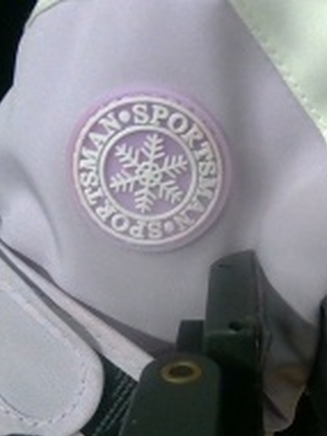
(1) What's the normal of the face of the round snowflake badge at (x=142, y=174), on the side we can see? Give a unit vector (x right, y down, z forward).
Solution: x=-0.24, y=0.25, z=-0.94
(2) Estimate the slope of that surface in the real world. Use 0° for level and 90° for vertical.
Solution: 50 degrees
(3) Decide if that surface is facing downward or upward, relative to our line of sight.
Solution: down
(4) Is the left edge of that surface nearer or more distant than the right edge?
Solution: more distant
